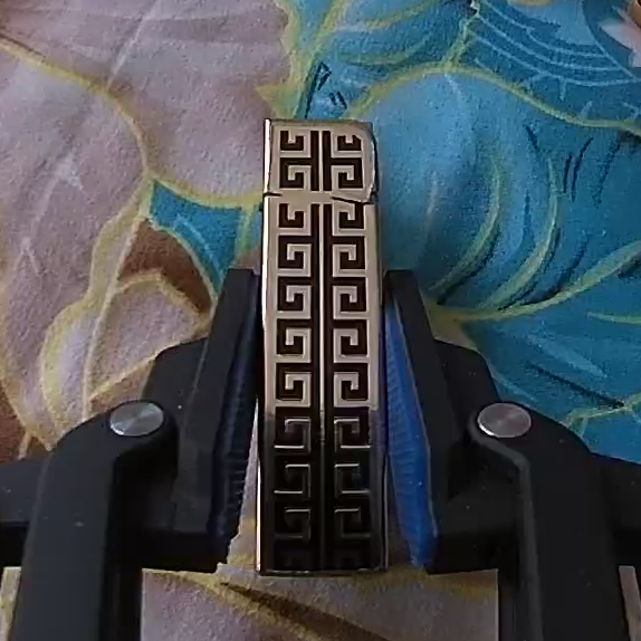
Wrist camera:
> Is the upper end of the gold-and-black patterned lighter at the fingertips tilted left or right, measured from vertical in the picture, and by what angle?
2 degrees left
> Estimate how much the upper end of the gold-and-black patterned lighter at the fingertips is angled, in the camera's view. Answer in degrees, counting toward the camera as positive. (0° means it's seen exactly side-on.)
-4
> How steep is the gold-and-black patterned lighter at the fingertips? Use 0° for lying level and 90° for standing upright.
7 degrees
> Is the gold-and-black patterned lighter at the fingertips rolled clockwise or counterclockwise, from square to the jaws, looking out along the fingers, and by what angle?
2 degrees counterclockwise
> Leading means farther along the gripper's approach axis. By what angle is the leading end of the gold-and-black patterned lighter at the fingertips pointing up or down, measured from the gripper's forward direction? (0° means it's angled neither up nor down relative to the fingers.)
52 degrees up
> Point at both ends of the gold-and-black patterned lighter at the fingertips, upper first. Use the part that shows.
column 314, row 117 and column 328, row 572
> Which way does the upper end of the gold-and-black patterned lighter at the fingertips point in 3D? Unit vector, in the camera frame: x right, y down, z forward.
x=-0.03, y=-1.00, z=0.09
